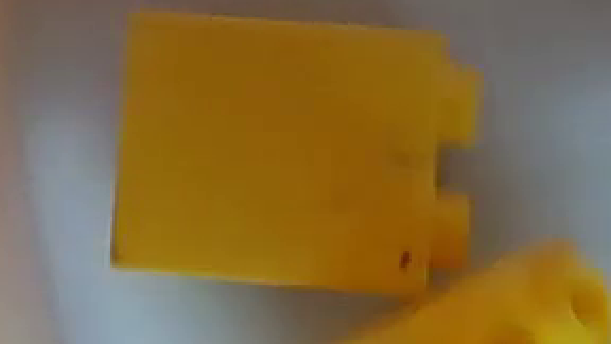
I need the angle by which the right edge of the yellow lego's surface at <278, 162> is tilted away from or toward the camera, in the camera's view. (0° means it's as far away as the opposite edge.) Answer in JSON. {"direction": "toward", "degrees": 5}
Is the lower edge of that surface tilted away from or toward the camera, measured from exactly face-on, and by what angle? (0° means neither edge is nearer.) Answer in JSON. {"direction": "away", "degrees": 1}
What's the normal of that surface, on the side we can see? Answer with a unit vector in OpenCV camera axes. x=-0.08, y=0.02, z=-1.00
